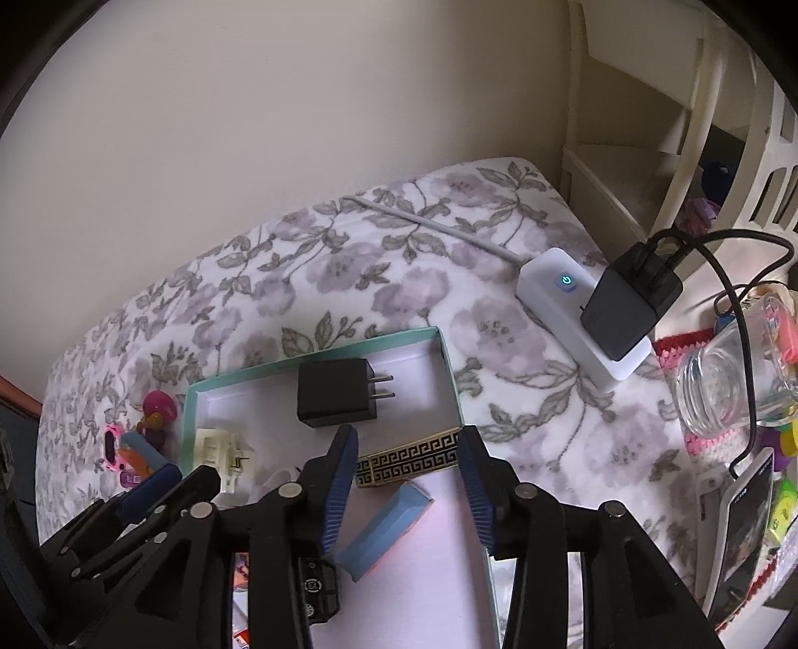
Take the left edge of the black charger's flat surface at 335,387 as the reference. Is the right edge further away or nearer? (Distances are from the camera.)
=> Nearer
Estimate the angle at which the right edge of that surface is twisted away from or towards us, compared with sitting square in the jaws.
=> 7 degrees towards
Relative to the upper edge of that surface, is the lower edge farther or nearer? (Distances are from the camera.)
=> Nearer
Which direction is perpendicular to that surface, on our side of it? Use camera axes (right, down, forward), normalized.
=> (-0.13, -0.51, -0.85)
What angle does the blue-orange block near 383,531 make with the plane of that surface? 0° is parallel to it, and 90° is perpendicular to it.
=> 2 degrees
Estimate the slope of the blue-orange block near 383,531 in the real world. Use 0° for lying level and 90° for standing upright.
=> 1 degree
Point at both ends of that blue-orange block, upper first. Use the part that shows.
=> 422,488 and 343,572
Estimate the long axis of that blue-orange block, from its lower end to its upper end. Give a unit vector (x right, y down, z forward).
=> (0.65, -0.71, 0.29)
